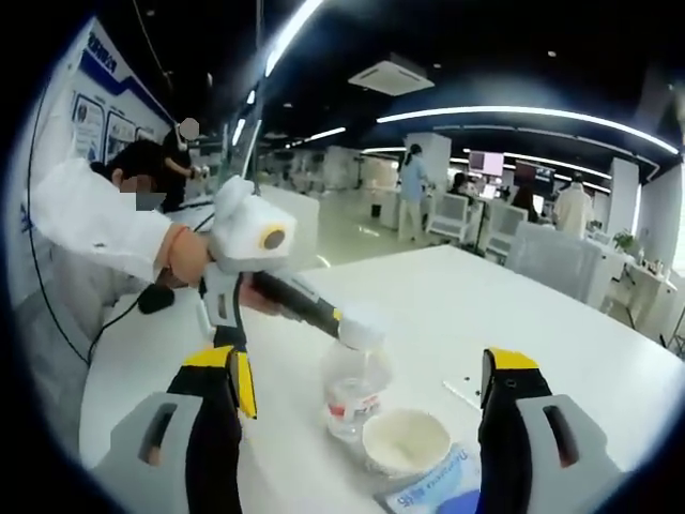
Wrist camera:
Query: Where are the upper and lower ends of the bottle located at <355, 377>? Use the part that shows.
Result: <362, 310> and <347, 442>
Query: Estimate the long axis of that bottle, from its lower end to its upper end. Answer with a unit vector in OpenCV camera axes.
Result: (0.07, -0.98, -0.17)
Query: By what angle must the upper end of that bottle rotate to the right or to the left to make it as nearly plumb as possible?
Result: 0 degrees.
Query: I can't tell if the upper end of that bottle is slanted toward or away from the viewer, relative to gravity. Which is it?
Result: Away from the viewer.
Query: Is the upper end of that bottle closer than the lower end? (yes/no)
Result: Yes.
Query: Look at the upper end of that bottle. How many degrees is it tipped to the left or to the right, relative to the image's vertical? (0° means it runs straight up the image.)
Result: To the right by 7 degrees.
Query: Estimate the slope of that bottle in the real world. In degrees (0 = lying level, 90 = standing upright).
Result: 79 degrees.
